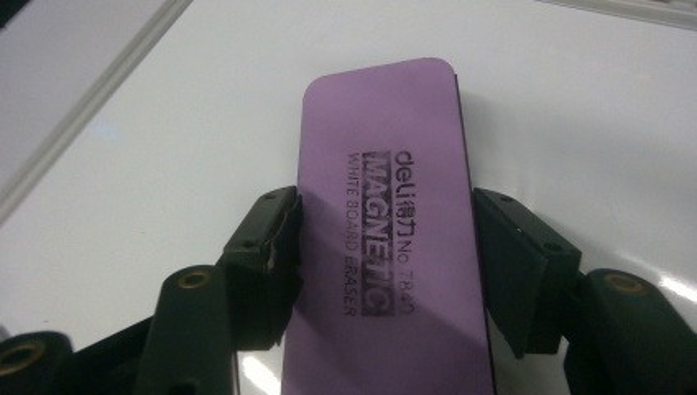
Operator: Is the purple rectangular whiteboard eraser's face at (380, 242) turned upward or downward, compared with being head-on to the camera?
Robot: Upward.
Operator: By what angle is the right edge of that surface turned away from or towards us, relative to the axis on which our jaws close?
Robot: Towards us by 16°.
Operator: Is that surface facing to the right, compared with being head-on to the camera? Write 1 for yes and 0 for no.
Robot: 0
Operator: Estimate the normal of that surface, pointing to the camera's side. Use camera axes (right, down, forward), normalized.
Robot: [-0.26, -0.32, -0.91]
